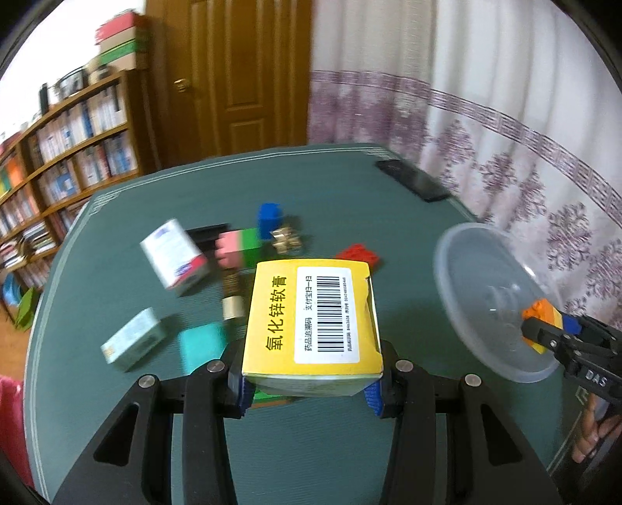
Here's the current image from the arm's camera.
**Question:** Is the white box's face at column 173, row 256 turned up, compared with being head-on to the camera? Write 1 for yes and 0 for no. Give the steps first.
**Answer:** Normal (right, down, forward): x=0.12, y=-0.45, z=-0.89
Result: 1

